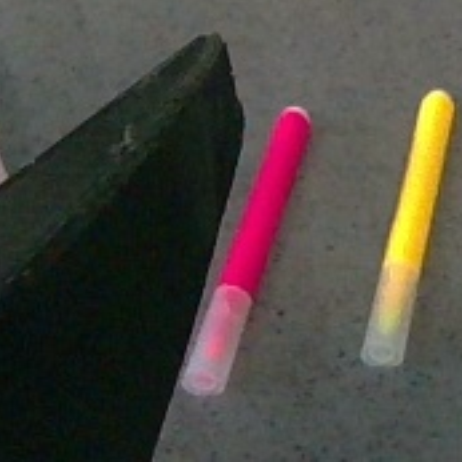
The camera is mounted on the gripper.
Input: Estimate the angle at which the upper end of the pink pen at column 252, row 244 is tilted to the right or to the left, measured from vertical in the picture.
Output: right by 20 degrees
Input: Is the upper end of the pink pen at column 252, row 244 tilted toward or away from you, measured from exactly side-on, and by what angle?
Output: away by 36 degrees
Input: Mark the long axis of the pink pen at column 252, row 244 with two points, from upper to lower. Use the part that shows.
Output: column 301, row 108 and column 198, row 395
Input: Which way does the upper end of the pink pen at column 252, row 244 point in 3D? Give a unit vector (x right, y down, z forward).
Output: [0.27, -0.77, 0.58]
